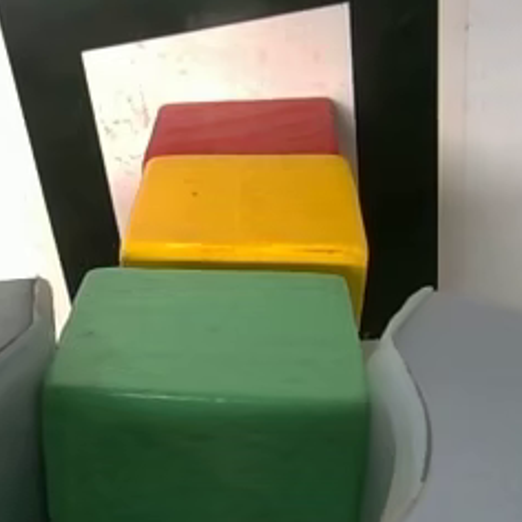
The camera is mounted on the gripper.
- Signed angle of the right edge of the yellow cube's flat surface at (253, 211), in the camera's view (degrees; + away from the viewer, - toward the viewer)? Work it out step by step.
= Normal (right, down, forward): [0.04, -0.89, -0.45]
Result: 4
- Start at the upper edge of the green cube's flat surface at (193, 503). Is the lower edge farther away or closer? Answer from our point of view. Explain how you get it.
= Normal (right, down, forward): [-0.02, 0.34, -0.94]
Result: farther away
